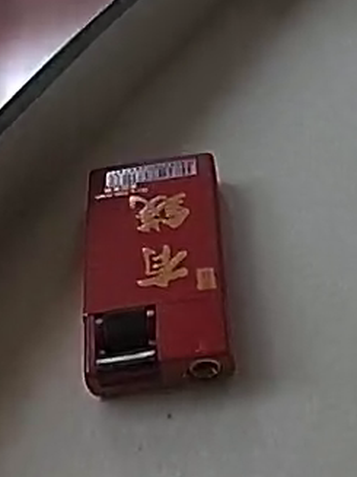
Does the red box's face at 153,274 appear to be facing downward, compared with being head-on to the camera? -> Nope.
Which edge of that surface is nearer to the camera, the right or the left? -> The right edge.
